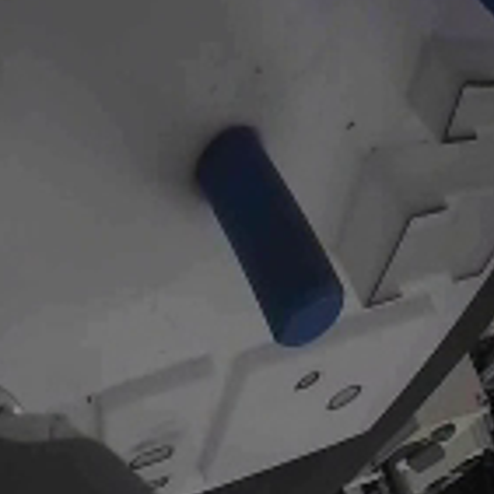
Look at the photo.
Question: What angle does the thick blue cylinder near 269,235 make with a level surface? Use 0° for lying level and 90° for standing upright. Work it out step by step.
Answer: Ends: upper 212,140; lower 319,336
Axis, lower to upper (right, down, forward): x=-0.48, y=-0.74, z=0.46
Up: x=0.42, y=0.75, z=-0.50
Result: 86 deg

